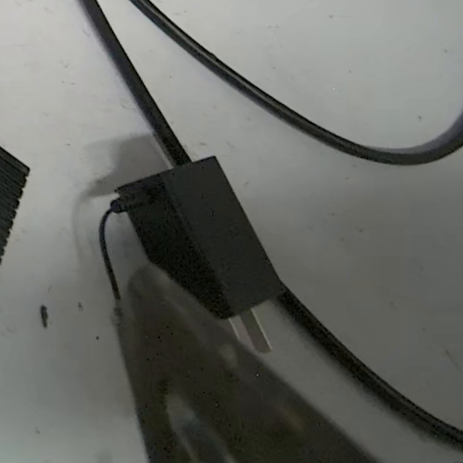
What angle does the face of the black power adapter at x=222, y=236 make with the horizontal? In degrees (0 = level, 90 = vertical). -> 1 deg
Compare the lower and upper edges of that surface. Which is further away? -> upper
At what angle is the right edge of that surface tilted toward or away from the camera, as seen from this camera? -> away by 49 deg
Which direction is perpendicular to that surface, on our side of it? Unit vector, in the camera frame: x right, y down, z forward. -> x=0.73, y=-0.25, z=-0.63
